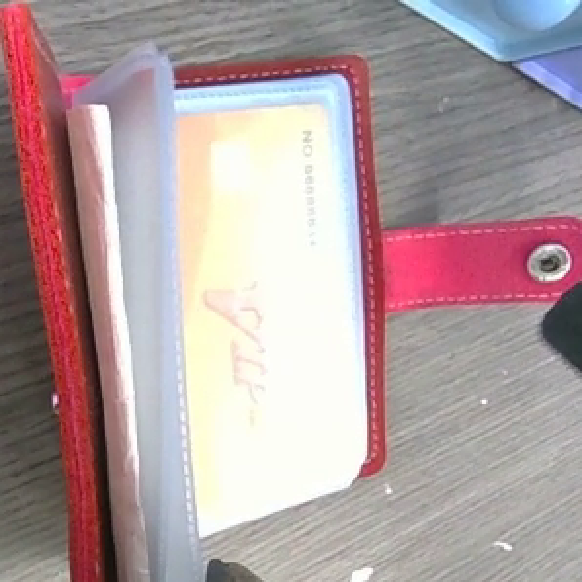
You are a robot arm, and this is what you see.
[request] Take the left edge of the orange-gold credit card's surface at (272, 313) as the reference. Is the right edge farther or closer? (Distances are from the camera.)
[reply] Farther.
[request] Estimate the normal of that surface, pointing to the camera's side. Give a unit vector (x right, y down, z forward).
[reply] x=0.65, y=0.00, z=-0.76
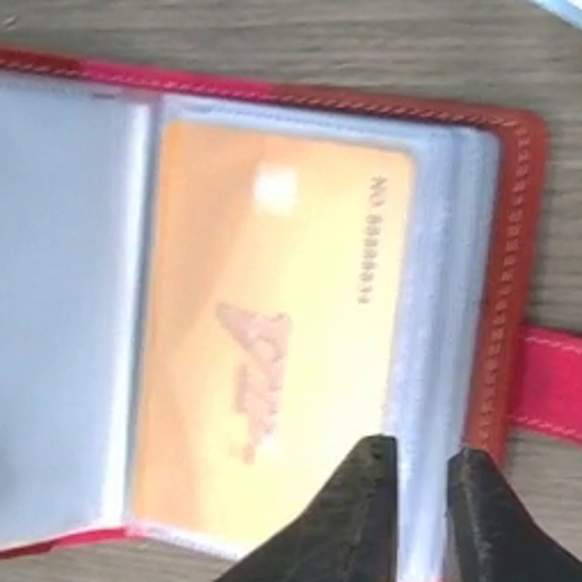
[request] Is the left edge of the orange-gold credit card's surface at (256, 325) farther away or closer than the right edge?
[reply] Farther away.
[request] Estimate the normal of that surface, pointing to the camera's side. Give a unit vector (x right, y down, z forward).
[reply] x=-0.37, y=0.09, z=-0.92
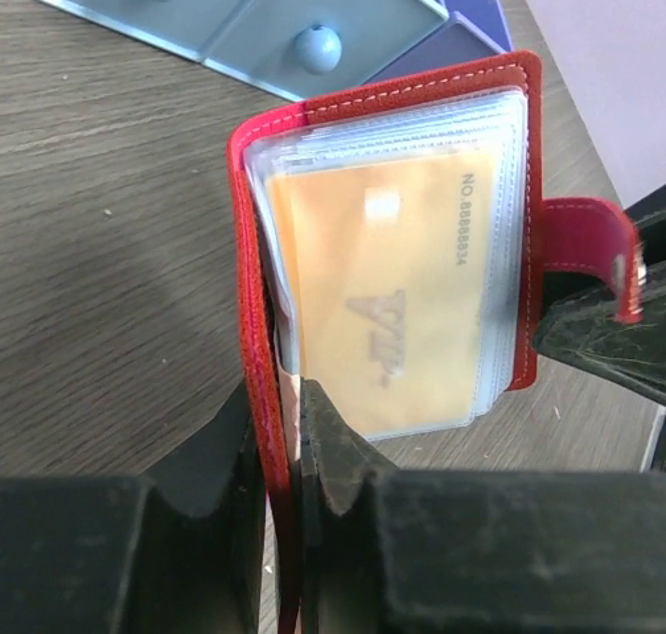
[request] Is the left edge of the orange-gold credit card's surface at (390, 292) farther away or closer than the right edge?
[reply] Closer.
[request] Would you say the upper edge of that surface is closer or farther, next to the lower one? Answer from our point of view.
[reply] Closer.
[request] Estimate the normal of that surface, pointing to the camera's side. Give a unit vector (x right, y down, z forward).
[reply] x=0.23, y=0.49, z=-0.84
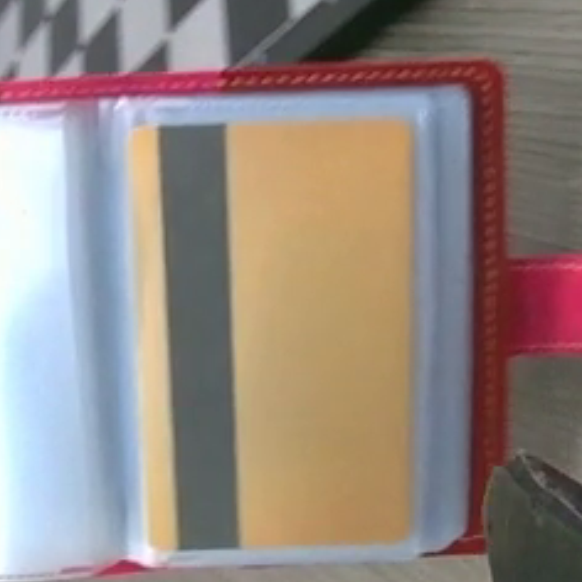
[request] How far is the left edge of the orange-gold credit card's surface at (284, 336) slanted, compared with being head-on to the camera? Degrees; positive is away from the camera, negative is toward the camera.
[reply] 0
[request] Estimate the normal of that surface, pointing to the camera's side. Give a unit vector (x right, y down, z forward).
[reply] x=0.00, y=0.15, z=-0.99
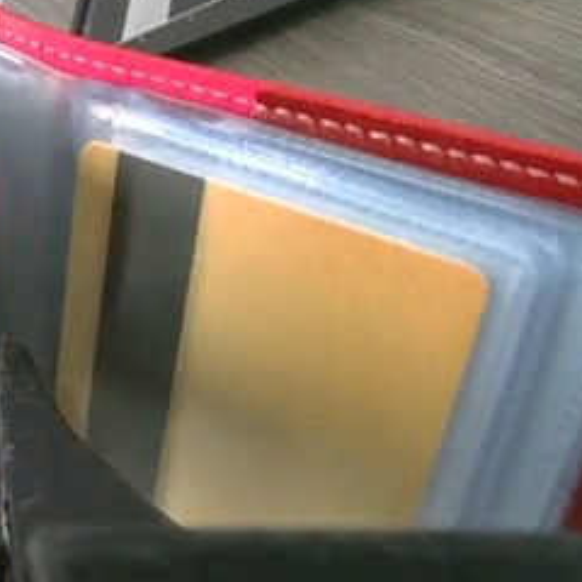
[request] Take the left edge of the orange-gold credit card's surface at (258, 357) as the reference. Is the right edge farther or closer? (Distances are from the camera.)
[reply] Closer.
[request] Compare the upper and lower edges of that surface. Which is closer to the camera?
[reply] Upper.
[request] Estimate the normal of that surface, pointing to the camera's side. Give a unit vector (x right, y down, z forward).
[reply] x=-0.50, y=0.30, z=-0.81
